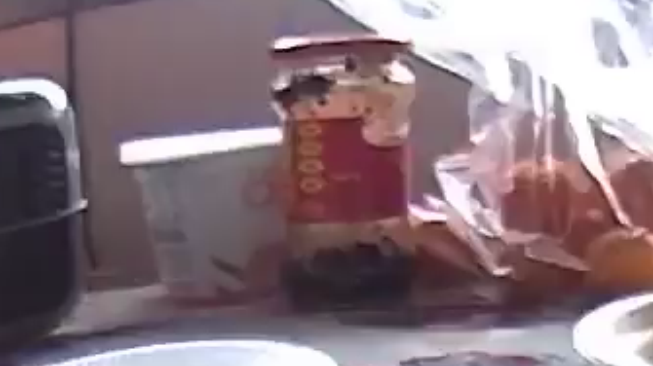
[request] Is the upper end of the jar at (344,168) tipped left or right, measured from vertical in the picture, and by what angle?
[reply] 1 deg left
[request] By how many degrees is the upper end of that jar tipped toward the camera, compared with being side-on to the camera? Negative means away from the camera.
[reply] 4
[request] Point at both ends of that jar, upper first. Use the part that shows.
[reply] (342,34) and (347,304)
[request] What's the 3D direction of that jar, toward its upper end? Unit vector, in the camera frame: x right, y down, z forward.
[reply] (-0.04, -1.00, -0.08)
